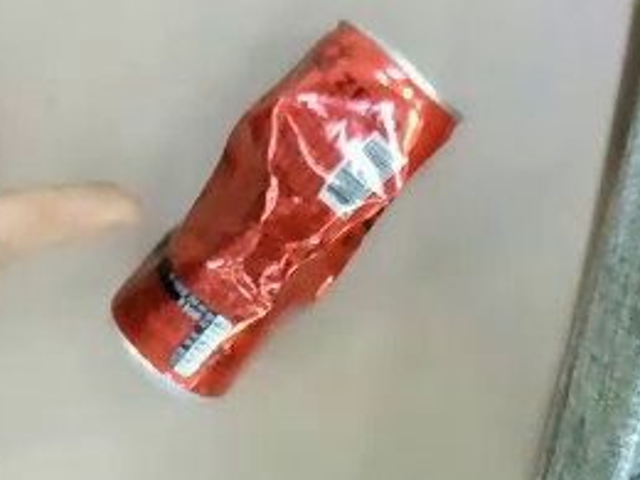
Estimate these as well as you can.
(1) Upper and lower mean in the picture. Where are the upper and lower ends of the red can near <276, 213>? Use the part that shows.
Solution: <401, 58> and <155, 370>
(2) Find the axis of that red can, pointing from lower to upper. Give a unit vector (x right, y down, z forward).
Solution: x=0.62, y=-0.78, z=-0.10
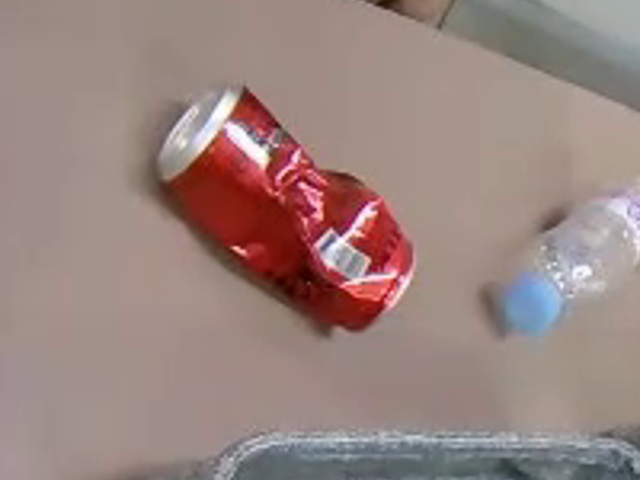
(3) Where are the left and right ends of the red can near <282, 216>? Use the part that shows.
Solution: <172, 128> and <396, 303>
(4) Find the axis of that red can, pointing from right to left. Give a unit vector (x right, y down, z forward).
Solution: x=-0.73, y=-0.54, z=-0.42
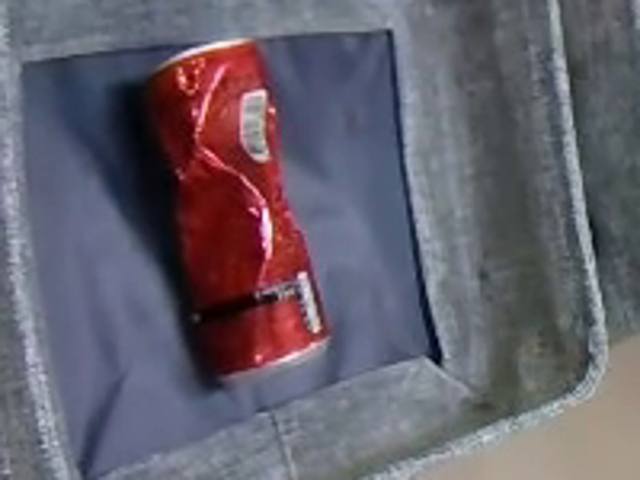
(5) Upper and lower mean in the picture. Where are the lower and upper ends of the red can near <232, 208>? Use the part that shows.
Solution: <272, 369> and <202, 45>
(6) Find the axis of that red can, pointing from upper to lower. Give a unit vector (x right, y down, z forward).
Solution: x=0.26, y=0.96, z=0.04
